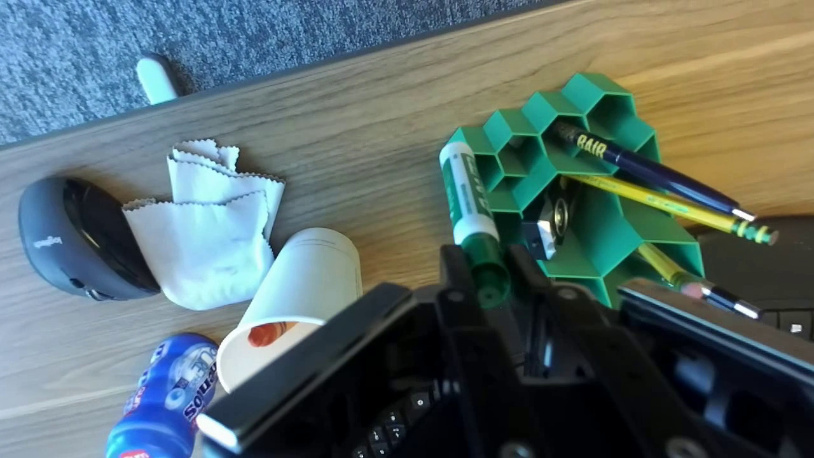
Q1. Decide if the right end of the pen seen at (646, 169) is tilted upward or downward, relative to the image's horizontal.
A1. downward

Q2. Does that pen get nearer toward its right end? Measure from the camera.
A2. yep

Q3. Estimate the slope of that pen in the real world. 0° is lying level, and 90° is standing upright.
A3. 47°

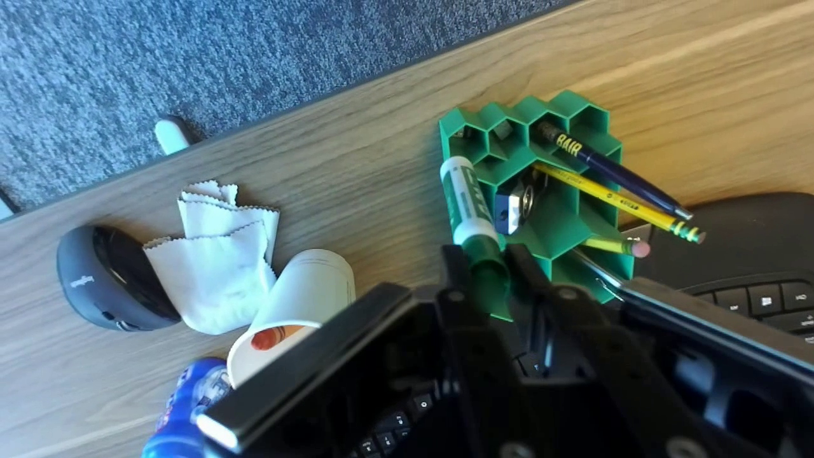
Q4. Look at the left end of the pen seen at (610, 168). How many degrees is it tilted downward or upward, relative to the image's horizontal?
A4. 31° upward

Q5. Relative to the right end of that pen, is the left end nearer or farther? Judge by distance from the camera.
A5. farther

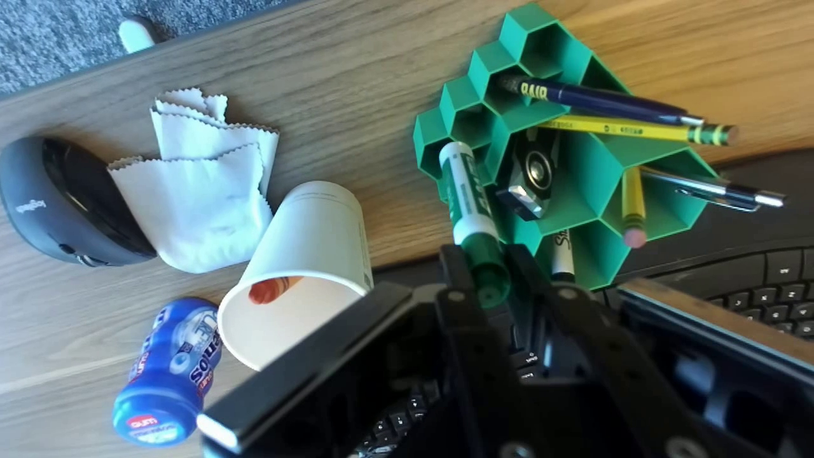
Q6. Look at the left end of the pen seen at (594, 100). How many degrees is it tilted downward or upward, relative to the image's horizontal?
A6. 13° upward

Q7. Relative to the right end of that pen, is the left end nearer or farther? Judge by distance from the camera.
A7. farther

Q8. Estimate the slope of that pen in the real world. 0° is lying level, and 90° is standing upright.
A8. 59°

